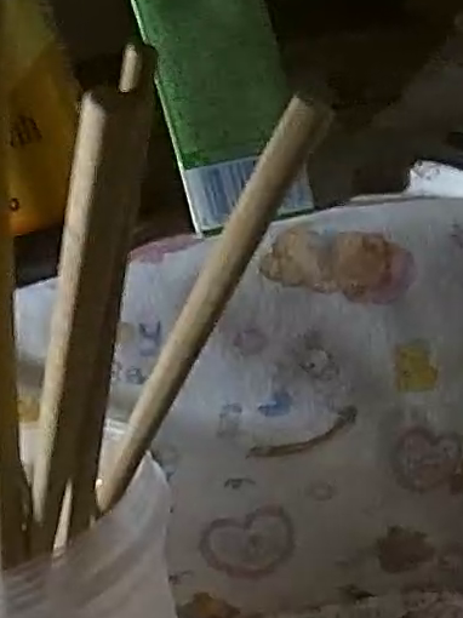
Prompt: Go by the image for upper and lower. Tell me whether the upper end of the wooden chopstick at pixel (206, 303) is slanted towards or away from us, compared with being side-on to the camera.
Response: Towards.

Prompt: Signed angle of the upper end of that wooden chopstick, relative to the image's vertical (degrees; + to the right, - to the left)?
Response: 28

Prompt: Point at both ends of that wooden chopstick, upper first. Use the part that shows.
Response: (312, 101) and (99, 509)

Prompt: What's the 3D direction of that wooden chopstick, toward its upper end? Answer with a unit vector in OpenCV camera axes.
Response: [0.41, -0.74, -0.52]

